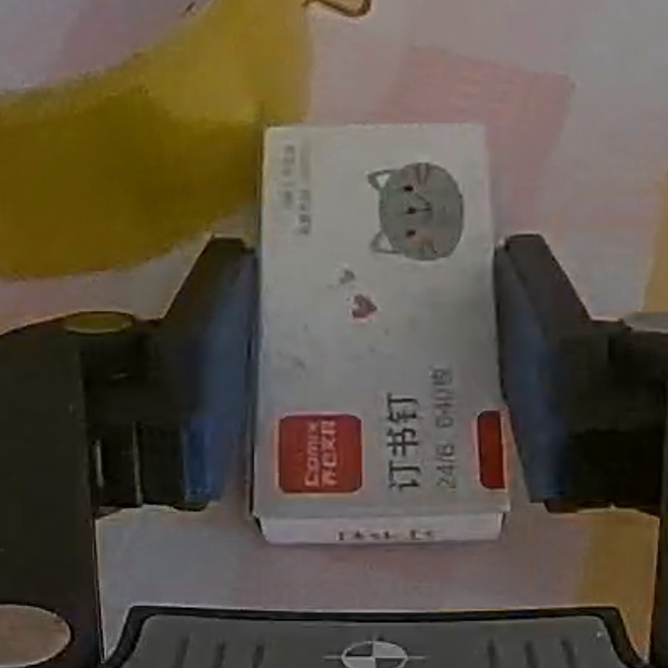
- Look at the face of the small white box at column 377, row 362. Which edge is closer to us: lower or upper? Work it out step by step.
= Normal (right, down, forward): [0.00, -0.36, -0.93]
Result: The lower edge.
